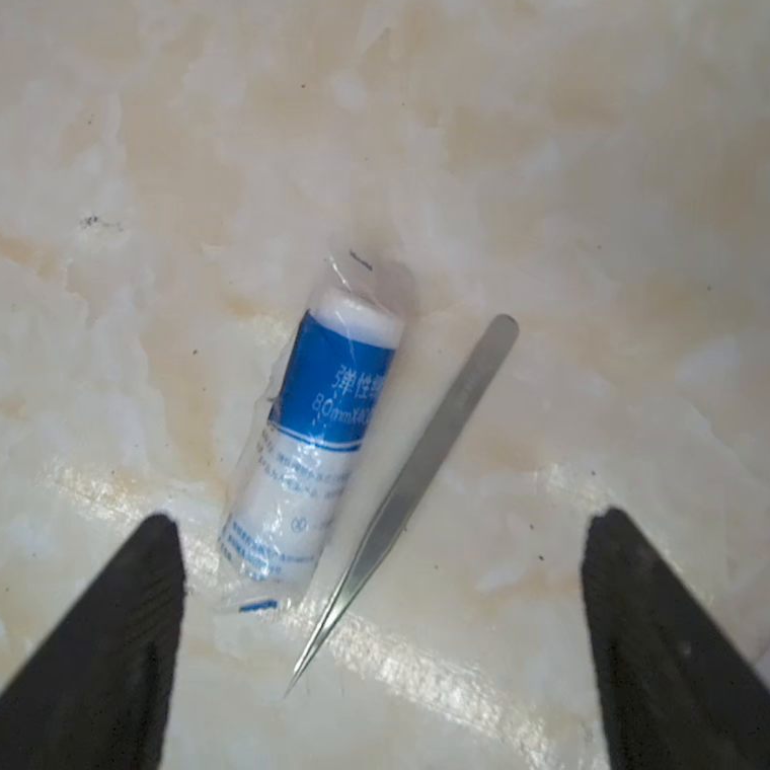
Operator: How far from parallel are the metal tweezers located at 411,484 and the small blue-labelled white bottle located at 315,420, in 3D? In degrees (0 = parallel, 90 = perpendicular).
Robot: 13 degrees
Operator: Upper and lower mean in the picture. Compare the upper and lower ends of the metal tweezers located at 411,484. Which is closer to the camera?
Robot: the upper end
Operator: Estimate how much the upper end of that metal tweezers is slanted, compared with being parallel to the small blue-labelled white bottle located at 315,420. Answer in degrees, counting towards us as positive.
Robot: 2
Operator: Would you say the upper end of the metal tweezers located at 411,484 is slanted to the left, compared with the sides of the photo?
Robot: no
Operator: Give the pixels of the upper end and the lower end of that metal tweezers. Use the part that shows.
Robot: 510,316 and 293,683
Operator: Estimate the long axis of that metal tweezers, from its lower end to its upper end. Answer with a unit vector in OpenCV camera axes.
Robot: [0.55, -0.82, -0.17]
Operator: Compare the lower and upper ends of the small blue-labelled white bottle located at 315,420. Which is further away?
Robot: the lower end
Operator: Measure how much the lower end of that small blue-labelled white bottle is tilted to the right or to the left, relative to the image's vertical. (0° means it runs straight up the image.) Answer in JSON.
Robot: {"direction": "left", "degrees": 19}
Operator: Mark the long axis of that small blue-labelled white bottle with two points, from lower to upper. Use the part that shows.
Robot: 249,612 and 371,257
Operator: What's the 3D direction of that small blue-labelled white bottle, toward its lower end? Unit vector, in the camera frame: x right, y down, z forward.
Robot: [-0.35, 0.93, 0.13]
